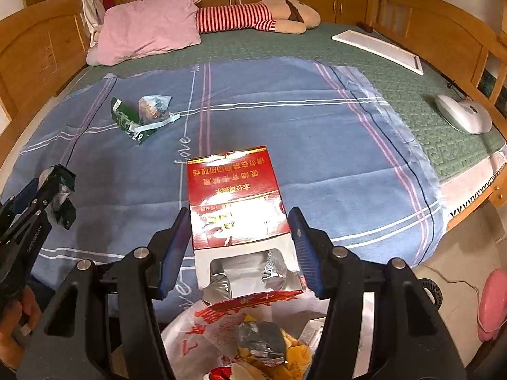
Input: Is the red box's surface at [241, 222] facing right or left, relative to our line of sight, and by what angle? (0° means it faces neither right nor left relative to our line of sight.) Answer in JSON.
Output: {"direction": "left", "degrees": 3}
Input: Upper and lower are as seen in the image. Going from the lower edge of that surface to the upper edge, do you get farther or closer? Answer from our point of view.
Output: farther
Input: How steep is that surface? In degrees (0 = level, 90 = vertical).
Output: 8°
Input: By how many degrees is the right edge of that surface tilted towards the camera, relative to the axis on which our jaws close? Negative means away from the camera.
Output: 3
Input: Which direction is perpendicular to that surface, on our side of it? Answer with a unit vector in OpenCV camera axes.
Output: (0.00, -0.43, -0.90)
